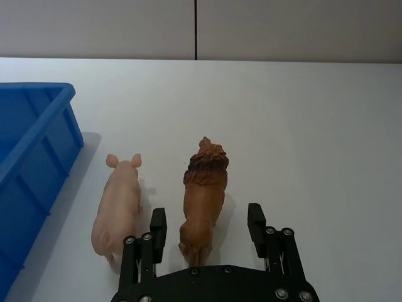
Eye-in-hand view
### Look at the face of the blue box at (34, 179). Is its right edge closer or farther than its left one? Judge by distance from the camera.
farther

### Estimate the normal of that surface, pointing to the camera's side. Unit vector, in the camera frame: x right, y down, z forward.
[0.99, 0.05, 0.09]

